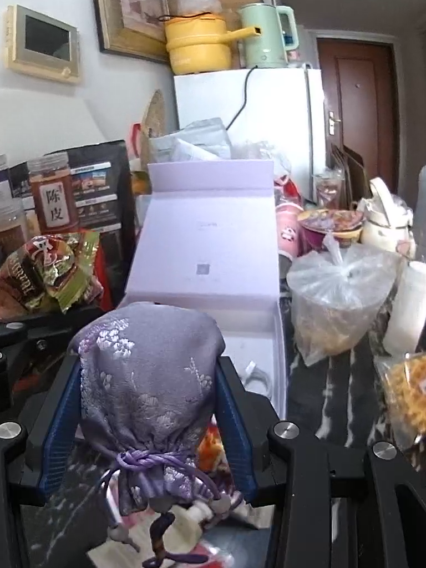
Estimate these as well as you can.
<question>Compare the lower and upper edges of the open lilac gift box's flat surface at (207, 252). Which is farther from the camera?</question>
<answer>The upper edge</answer>
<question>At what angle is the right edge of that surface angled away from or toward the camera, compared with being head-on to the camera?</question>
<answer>7° toward the camera</answer>
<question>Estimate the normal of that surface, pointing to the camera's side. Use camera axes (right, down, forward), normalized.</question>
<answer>[-0.08, -0.54, -0.84]</answer>
